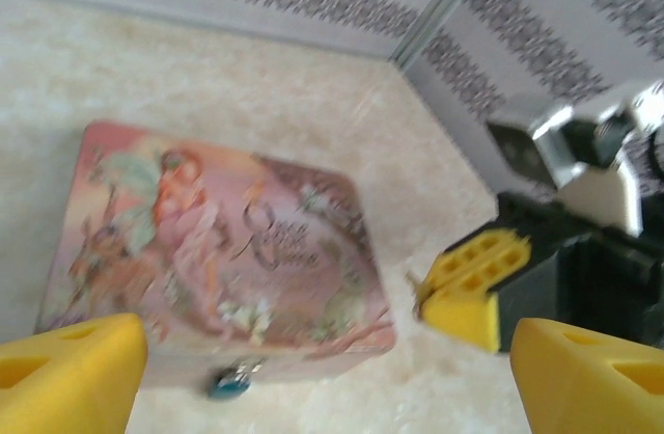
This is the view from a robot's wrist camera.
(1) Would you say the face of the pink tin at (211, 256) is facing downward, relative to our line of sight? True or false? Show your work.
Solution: Normal (right, down, forward): x=0.50, y=-0.55, z=-0.67
Result: false
